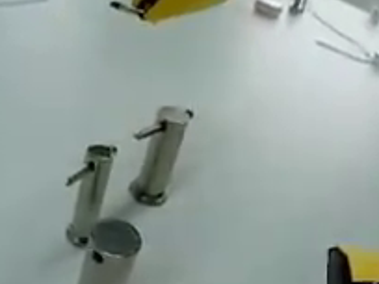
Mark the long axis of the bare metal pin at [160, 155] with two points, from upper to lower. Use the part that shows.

[174, 106] and [146, 204]

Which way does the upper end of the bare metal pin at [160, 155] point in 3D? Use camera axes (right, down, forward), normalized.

(0.25, -0.78, -0.57)

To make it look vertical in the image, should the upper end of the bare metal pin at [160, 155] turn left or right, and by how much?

Turn it left by 16 degrees

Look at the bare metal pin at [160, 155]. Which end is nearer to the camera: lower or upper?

Upper

